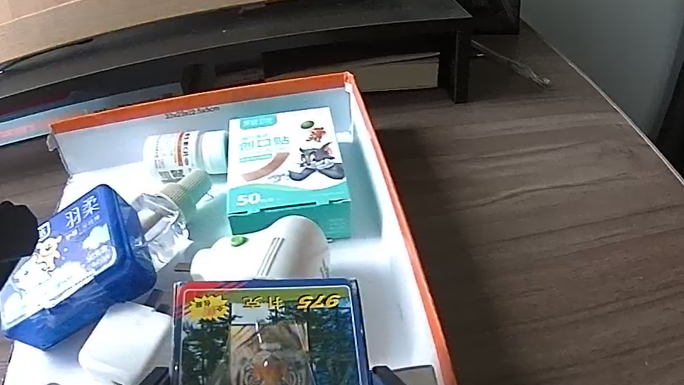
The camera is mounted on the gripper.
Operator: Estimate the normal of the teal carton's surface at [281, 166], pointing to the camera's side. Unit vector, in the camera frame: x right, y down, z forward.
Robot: [-0.04, -0.75, -0.66]
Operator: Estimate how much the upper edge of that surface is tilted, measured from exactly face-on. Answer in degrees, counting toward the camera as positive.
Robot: -52
